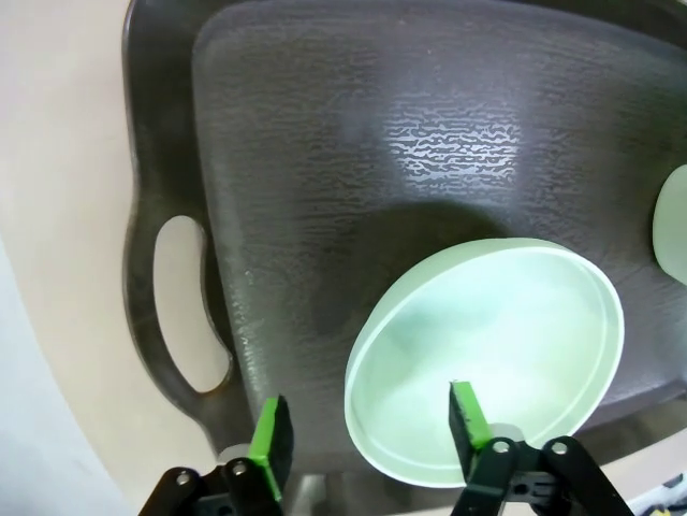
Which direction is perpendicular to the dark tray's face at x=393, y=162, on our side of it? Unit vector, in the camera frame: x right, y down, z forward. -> x=0.02, y=0.35, z=-0.94
